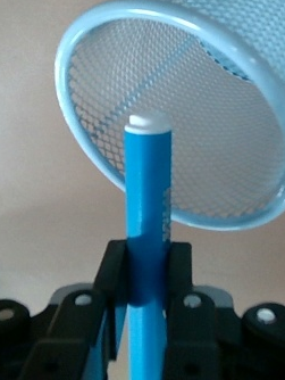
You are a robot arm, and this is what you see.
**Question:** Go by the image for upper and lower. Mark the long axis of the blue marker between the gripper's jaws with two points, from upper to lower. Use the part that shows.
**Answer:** (149,113) and (147,379)

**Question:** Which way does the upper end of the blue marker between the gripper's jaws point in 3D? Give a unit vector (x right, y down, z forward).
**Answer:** (0.00, -0.96, -0.29)

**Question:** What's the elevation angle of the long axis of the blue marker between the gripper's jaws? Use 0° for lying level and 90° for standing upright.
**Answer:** 30 degrees.

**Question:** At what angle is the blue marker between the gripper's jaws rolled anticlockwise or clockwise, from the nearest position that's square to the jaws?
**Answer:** Clockwise by 2 degrees.

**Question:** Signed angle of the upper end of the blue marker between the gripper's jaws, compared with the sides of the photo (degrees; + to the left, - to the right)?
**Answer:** 0

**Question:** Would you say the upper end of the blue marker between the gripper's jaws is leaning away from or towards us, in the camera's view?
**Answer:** Towards.

